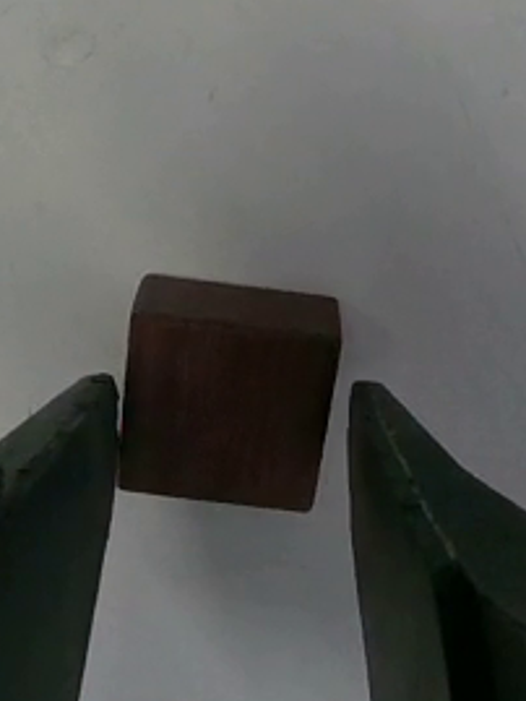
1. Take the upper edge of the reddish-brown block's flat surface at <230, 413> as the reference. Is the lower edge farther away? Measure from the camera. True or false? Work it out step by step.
Normal (right, down, forward): [-0.06, 0.45, -0.89]
Result: True.
